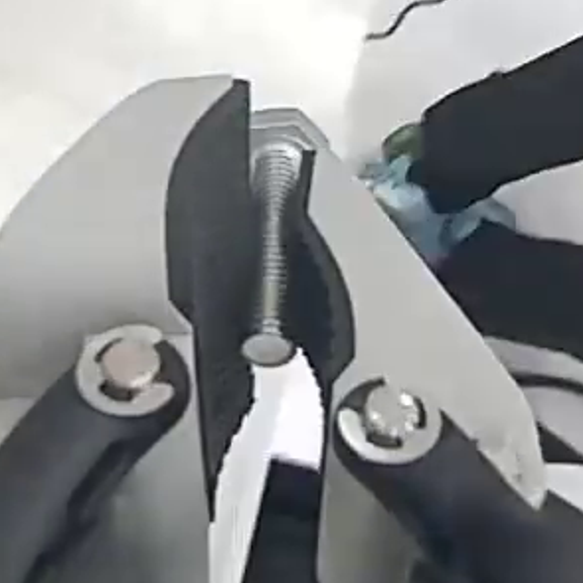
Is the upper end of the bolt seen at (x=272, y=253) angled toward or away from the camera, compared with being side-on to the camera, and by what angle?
5° away
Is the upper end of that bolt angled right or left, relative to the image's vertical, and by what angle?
2° right
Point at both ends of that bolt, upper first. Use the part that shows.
(x=276, y=140) and (x=268, y=367)
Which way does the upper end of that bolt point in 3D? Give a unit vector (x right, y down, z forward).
[0.03, -1.00, 0.05]
